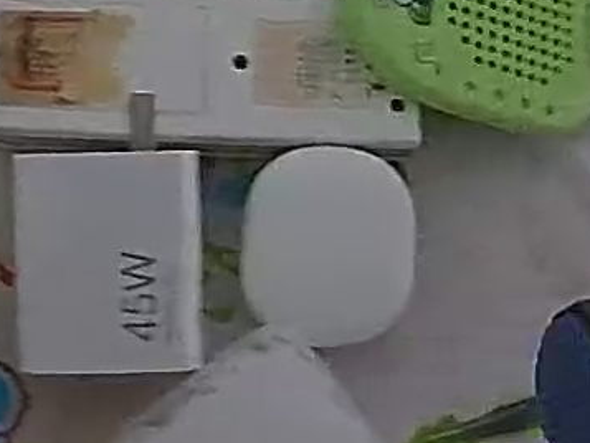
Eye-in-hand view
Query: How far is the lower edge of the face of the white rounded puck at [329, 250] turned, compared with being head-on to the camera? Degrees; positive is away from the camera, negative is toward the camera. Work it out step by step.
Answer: Normal (right, down, forward): x=0.15, y=-0.16, z=-0.98
Result: -8
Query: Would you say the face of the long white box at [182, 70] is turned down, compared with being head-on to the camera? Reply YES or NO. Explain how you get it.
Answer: Normal (right, down, forward): x=0.16, y=-0.21, z=-0.96
Result: NO
